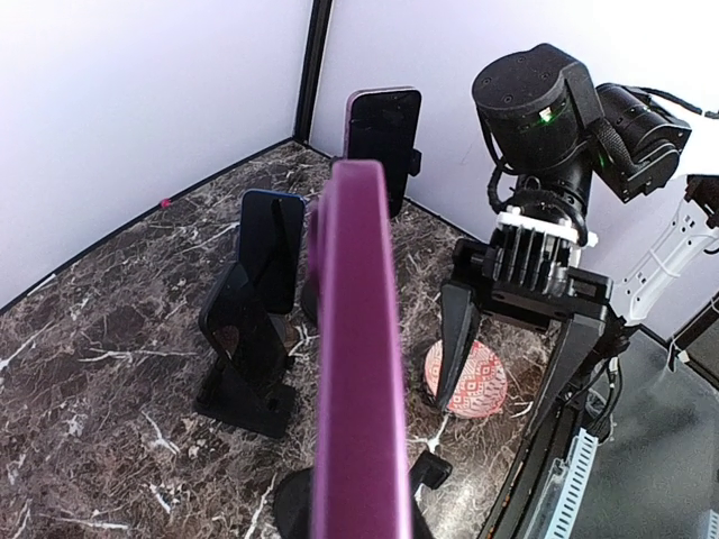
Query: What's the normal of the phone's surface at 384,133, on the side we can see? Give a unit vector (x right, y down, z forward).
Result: [0.43, 0.67, -0.60]
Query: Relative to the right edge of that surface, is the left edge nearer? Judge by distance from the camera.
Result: yes
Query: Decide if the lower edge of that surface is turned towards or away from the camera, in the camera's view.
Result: away
